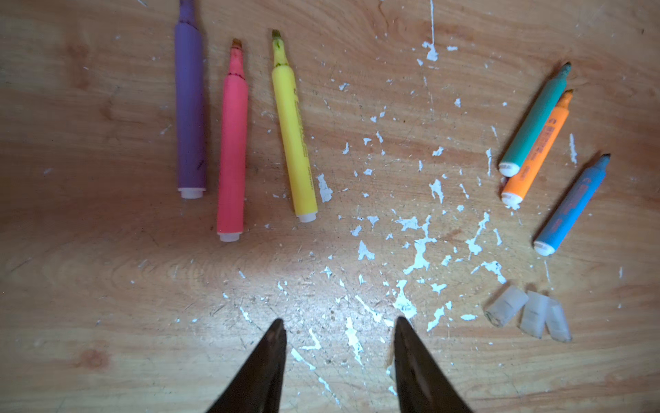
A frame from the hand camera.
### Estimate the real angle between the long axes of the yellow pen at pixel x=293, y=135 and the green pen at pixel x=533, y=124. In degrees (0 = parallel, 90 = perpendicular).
48 degrees

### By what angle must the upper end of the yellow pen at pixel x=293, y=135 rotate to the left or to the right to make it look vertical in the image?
Turn it to the right by 10 degrees

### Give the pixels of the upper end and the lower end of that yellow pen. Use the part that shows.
x=274, y=29 and x=308, y=222

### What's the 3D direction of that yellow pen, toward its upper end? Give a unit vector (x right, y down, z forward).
x=-0.18, y=-0.98, z=-0.07

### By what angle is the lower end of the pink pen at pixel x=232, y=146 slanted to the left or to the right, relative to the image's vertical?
To the left by 2 degrees

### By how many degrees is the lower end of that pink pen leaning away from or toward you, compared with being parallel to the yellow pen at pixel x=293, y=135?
Away from me by 3 degrees

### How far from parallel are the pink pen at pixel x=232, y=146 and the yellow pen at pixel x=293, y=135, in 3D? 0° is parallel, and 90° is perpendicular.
13 degrees

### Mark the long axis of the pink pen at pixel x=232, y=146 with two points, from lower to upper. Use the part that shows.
x=229, y=241 and x=236, y=39

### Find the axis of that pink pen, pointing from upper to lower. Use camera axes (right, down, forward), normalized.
x=-0.04, y=1.00, z=0.04

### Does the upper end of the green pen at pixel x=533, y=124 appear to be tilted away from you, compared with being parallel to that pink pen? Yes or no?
Yes

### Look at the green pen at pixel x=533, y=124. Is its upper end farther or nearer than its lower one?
Farther

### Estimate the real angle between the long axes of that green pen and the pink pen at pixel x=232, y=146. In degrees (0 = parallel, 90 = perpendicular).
35 degrees

